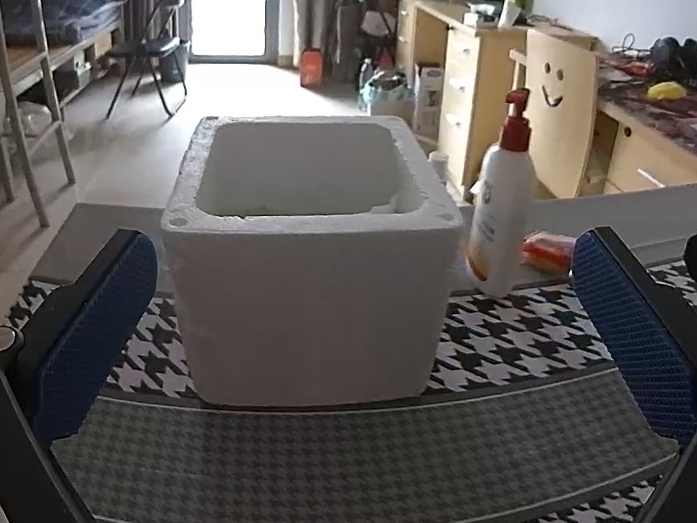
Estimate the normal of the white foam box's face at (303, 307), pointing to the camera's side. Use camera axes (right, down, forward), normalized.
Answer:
[0.13, 0.61, -0.78]
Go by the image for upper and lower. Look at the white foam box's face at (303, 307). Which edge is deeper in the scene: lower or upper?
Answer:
the lower edge
